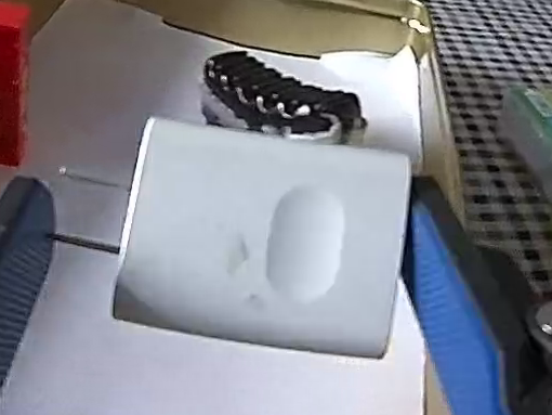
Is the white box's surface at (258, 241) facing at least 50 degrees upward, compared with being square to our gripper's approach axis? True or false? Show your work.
Normal (right, down, forward): (0.07, -0.14, -0.99)
Fingers: (-0.09, -0.52, 0.85)
Result: false
